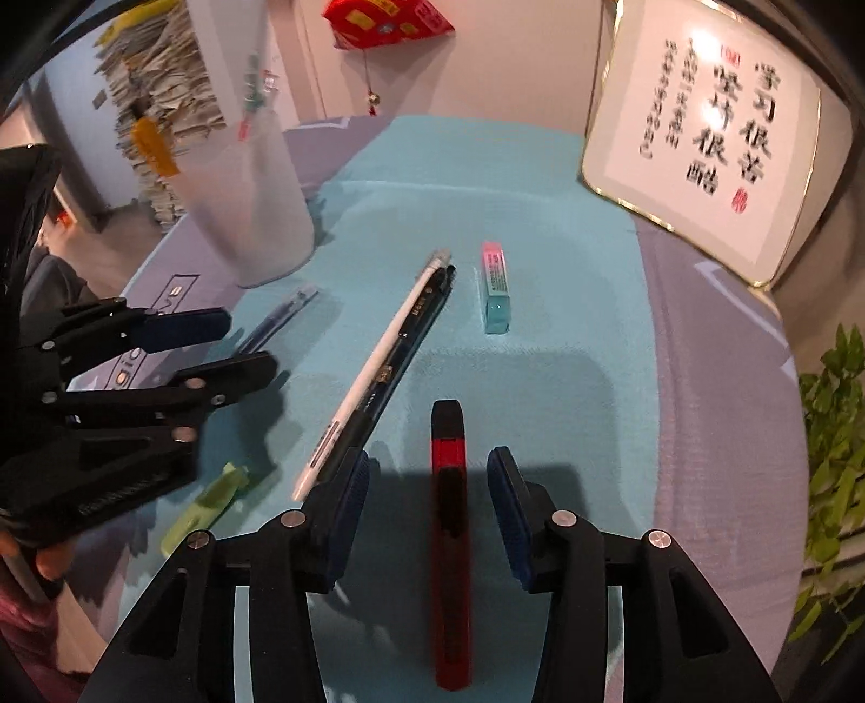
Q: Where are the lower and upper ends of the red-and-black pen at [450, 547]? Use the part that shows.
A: [452, 690] and [445, 400]
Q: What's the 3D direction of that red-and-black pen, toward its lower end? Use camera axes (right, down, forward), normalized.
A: x=0.02, y=0.85, z=-0.53
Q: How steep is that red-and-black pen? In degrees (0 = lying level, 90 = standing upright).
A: 0°.
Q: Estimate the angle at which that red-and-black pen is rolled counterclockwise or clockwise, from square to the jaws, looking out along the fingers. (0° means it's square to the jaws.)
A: Counterclockwise by 1°.
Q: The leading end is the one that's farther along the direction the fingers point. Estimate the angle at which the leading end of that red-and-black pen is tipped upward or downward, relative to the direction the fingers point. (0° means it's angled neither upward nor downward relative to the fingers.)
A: Upward by 46°.
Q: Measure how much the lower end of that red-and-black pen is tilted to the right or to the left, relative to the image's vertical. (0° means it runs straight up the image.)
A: To the right by 1°.
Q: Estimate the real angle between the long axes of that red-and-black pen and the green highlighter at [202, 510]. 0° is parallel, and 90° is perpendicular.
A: 45°.
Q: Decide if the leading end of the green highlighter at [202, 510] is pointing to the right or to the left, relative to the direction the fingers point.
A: To the right.
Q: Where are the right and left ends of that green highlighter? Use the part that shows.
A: [247, 468] and [160, 551]
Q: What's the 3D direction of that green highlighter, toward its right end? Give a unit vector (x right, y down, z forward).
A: x=0.69, y=-0.60, z=0.41
